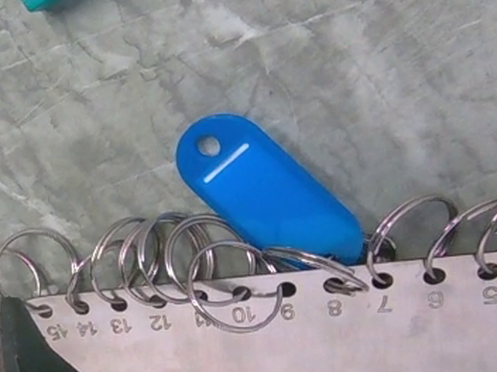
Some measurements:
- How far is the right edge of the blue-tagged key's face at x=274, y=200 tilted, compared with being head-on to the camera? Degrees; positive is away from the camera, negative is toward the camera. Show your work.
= Normal (right, down, forward): [-0.04, 0.30, -0.95]
Result: -1
